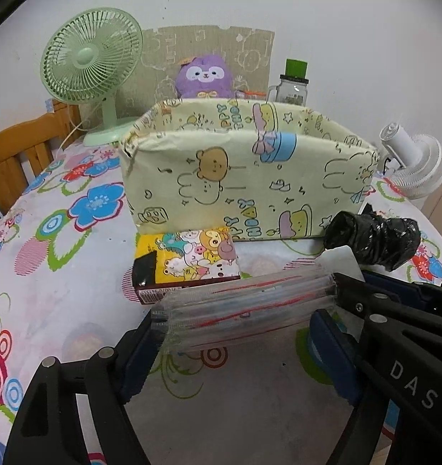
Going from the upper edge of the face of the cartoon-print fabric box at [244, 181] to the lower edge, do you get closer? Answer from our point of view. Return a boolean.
false
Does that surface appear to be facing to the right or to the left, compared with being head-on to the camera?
to the right
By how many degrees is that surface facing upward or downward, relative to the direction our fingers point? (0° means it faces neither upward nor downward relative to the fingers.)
34° downward
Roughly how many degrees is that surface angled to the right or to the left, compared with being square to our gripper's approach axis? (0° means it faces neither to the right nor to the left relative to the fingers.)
11° to the right
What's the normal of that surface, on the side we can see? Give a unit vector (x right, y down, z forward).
(0.11, 0.70, -0.71)
